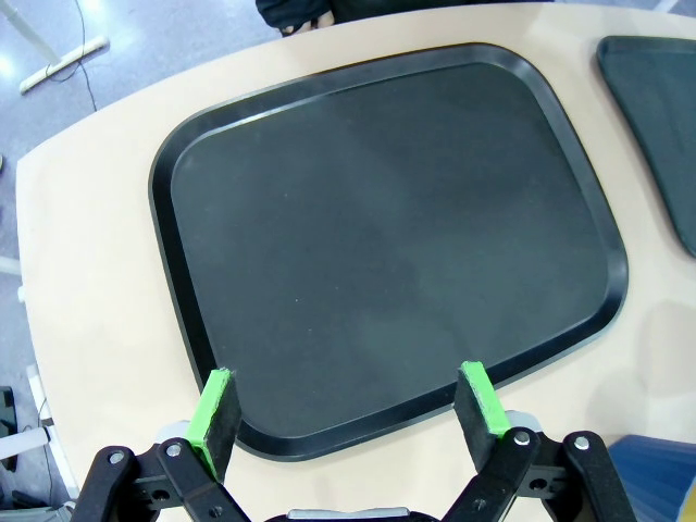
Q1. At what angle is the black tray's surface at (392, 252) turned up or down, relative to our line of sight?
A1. 11° up.

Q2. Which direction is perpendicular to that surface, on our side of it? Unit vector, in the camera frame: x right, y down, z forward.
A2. (0.04, -0.17, -0.99)

